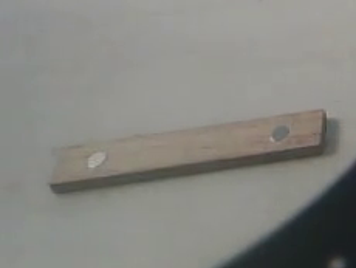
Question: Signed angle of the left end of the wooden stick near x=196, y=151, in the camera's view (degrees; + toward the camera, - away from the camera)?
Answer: -20

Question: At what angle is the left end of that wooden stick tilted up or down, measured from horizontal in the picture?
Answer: 9 degrees down.

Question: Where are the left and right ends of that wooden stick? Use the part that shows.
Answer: x=50, y=174 and x=326, y=129

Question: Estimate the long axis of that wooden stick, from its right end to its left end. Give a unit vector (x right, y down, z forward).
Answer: [-0.93, 0.10, 0.36]

